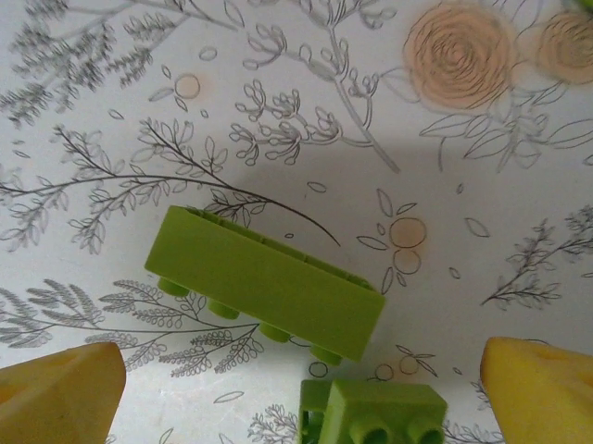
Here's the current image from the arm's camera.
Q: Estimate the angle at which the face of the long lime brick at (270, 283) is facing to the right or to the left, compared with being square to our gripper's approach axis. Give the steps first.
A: Normal (right, down, forward): (-0.02, 0.03, -1.00)
Fingers: (0.00, -0.42, 0.91)
Result: 1° left
